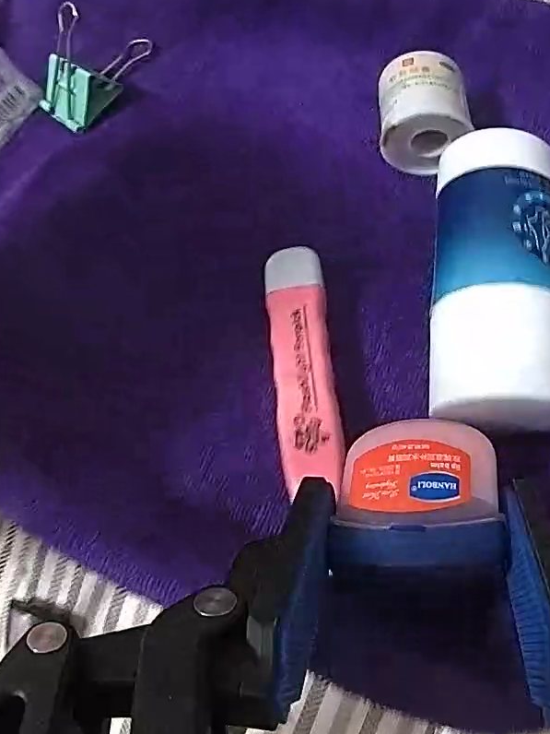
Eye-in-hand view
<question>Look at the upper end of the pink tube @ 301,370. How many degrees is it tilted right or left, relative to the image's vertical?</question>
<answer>7° left</answer>
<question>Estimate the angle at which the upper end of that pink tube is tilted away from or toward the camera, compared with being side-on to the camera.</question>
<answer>22° away</answer>
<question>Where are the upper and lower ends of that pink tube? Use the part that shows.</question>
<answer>288,247 and 319,492</answer>
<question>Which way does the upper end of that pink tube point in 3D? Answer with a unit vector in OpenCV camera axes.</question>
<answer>x=-0.10, y=-0.93, z=0.36</answer>
